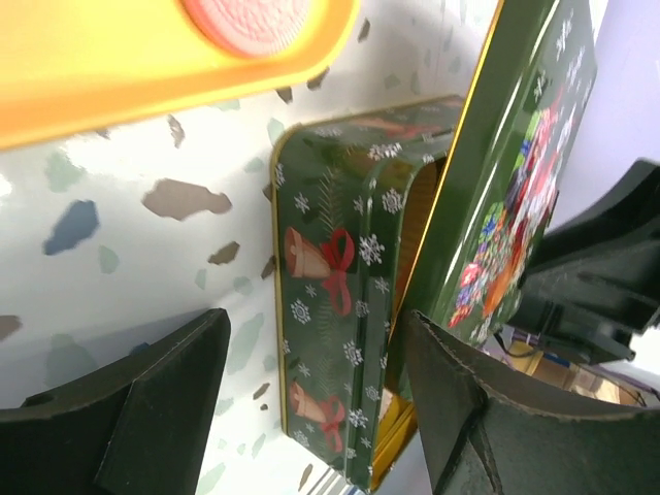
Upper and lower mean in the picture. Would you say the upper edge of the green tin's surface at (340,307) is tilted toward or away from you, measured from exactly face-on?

toward me

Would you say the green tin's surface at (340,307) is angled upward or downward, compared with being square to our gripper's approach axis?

upward

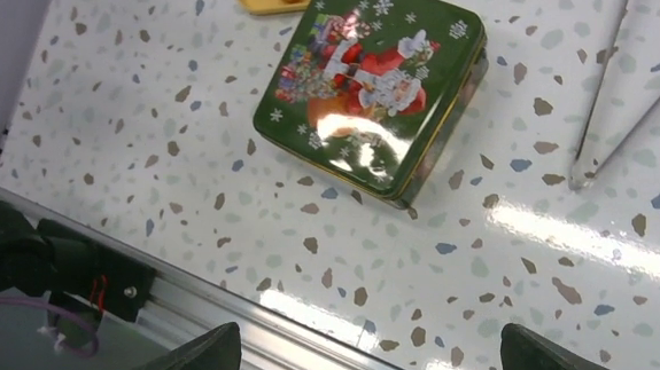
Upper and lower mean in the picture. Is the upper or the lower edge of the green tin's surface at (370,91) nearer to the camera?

the lower edge

